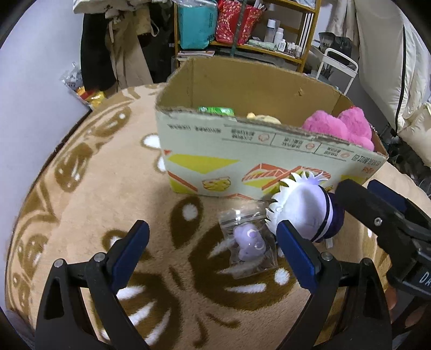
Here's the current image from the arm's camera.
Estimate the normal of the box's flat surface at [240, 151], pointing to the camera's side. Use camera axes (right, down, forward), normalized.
(-0.06, 0.83, -0.56)
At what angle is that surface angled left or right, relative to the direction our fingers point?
Left by 5 deg
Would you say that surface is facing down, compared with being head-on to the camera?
Yes
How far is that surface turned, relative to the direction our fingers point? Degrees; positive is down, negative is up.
41
